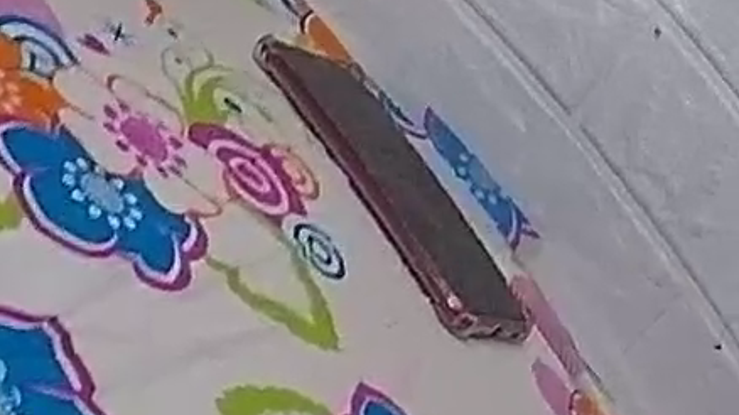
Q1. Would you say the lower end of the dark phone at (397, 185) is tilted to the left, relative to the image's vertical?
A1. No.

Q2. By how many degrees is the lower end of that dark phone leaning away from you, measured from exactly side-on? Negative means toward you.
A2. -25

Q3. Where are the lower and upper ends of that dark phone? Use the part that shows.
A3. (506, 351) and (276, 27)

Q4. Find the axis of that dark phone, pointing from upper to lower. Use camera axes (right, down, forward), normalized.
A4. x=0.55, y=0.72, z=-0.42

